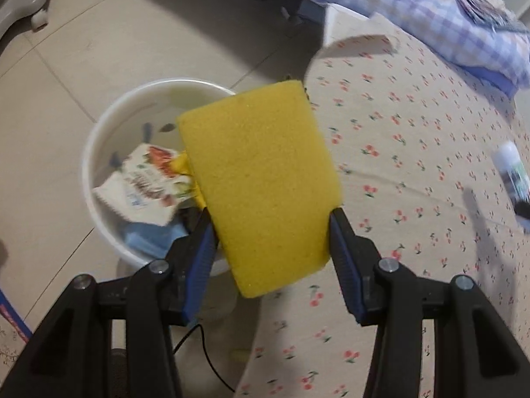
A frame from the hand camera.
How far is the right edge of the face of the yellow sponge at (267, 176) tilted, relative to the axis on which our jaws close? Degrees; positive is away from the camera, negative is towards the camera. 14
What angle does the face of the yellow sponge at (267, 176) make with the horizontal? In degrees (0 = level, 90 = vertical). 16 degrees.
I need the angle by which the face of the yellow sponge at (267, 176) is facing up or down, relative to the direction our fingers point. 25 degrees up.
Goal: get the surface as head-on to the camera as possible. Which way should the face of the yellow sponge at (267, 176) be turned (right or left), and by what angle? Turn it 13 degrees left.
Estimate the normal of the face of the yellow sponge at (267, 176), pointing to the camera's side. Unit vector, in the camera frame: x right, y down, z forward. (0.22, 0.02, -0.98)
